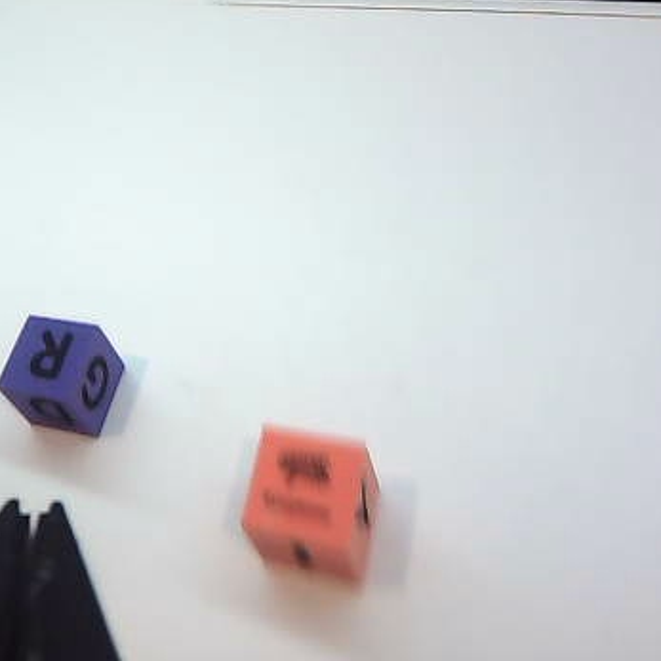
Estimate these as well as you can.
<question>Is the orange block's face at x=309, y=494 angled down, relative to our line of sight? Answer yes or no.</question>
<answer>no</answer>
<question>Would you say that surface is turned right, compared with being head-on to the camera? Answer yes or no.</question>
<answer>no</answer>
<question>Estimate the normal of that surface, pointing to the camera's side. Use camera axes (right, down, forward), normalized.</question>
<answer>[-0.15, -0.52, -0.84]</answer>
